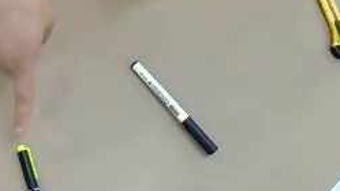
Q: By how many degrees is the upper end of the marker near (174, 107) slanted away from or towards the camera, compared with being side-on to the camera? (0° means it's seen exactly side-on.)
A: 4° away.
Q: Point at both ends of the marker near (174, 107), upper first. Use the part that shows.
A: (133, 63) and (214, 152)
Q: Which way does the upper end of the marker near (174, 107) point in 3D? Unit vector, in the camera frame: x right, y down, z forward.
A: (-0.67, -0.73, 0.09)
